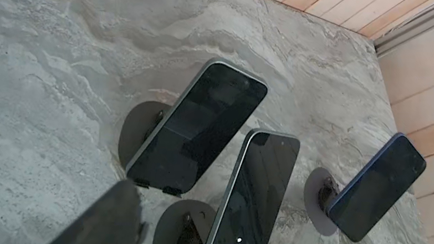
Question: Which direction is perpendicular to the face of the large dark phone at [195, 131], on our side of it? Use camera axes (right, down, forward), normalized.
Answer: x=0.14, y=0.68, z=-0.72

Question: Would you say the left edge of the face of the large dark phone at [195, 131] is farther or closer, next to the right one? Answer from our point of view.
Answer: Closer

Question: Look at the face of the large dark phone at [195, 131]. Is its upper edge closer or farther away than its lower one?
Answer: Closer

